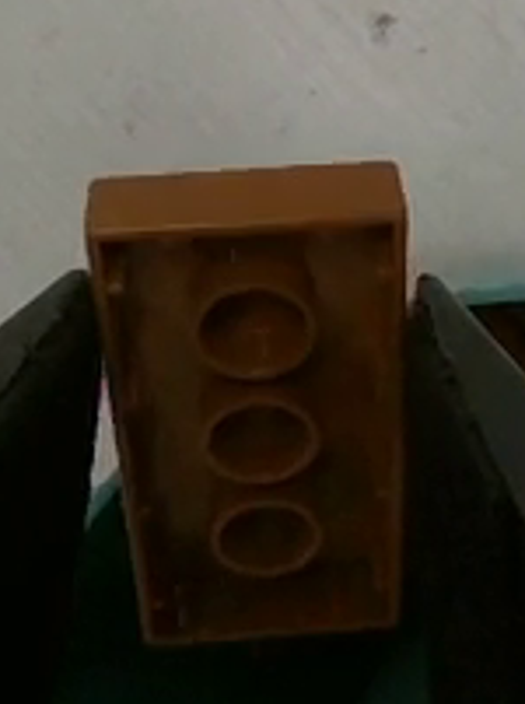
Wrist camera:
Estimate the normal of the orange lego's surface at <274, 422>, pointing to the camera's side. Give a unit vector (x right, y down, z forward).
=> x=0.04, y=0.58, z=-0.81
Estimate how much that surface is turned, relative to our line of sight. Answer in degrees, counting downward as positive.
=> 39
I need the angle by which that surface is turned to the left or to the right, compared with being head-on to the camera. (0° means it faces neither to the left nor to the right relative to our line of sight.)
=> 3° to the right
